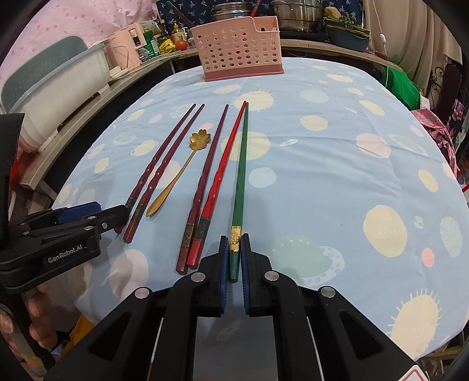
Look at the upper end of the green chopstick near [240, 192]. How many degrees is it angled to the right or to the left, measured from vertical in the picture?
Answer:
5° right
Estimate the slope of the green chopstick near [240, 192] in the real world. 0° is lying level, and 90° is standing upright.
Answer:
1°
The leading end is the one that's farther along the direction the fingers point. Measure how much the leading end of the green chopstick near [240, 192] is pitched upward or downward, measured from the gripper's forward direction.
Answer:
40° up
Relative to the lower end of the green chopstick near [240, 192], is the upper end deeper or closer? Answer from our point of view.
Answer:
deeper
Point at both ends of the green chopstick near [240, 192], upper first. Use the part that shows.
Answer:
[247, 102] and [232, 282]
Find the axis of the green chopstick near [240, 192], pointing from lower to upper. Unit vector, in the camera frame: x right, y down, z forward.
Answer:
x=0.09, y=-0.79, z=0.60
